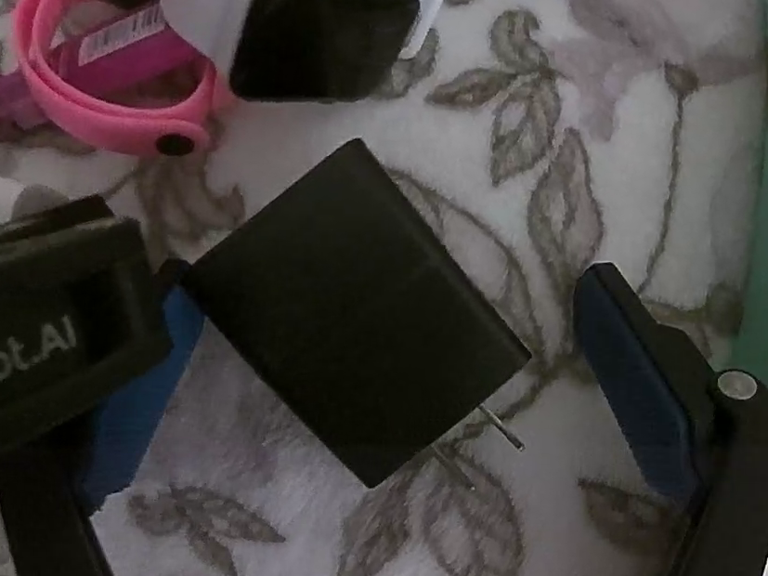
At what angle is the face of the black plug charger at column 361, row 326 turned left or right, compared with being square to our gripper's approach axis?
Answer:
left by 1 degree
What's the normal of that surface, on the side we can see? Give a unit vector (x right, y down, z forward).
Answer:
x=-0.02, y=0.05, z=-1.00
